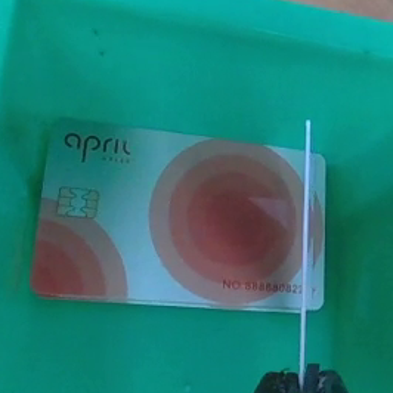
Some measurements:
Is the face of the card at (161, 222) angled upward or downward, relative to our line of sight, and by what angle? 10 degrees upward
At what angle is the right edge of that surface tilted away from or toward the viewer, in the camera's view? 4 degrees away from the viewer
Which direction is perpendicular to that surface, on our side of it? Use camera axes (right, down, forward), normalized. x=0.13, y=-0.21, z=-0.97
